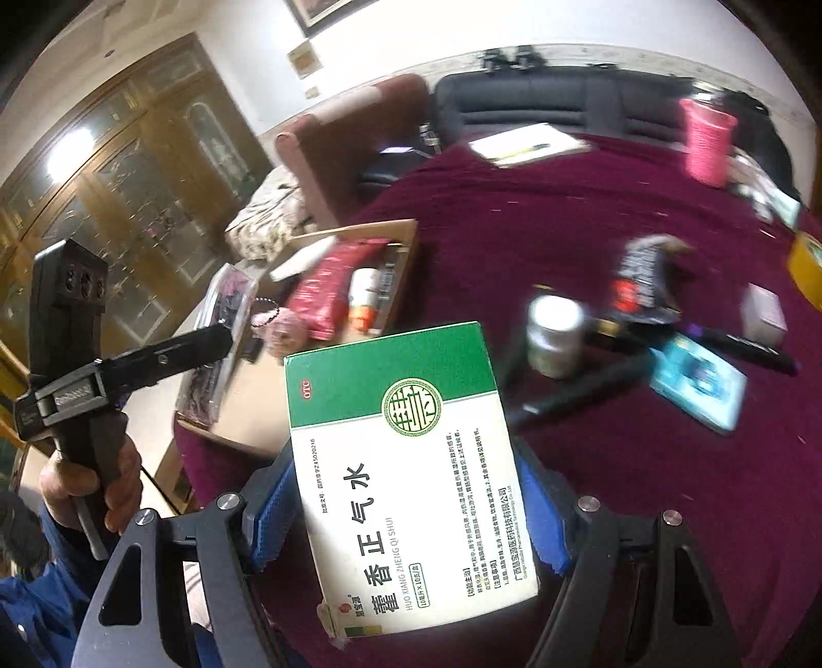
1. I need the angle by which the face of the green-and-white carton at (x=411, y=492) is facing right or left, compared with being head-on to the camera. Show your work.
Normal (right, down, forward): (0.05, -0.40, -0.92)
Result: Right by 3°.
